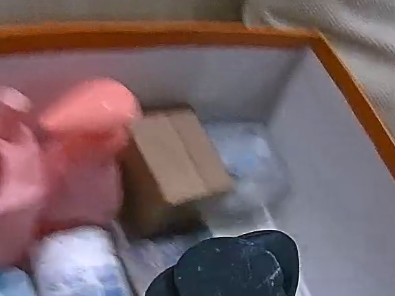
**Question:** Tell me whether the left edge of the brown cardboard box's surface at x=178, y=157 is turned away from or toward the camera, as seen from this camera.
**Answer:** Toward

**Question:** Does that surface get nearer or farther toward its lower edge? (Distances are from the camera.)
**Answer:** Nearer

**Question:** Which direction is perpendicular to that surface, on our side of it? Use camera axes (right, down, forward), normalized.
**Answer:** [0.41, -0.55, -0.72]

